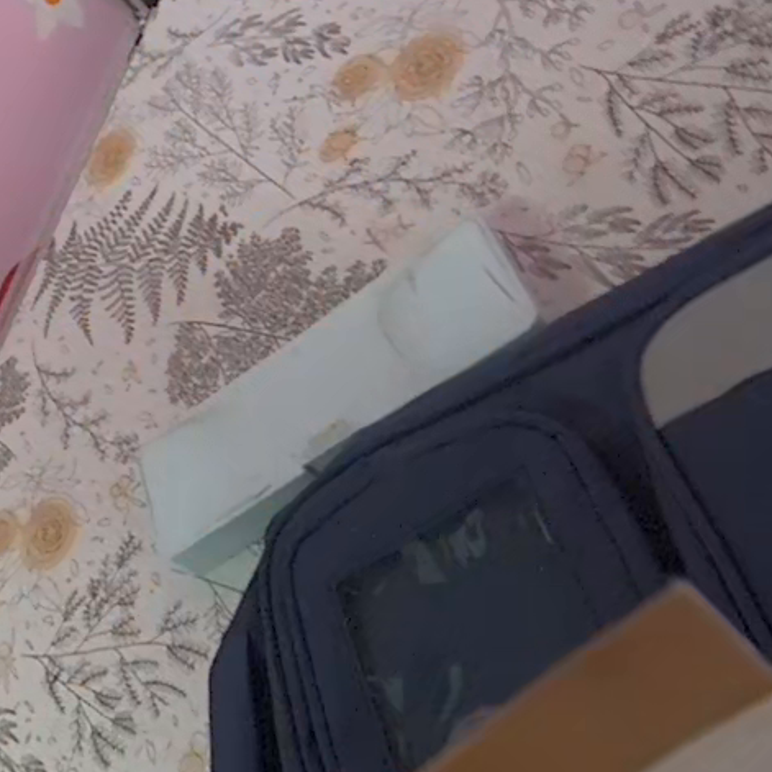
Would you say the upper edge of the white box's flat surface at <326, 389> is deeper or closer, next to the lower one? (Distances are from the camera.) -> Deeper
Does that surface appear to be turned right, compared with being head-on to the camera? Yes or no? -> No
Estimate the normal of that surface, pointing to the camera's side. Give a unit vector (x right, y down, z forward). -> (-0.47, -0.42, -0.78)
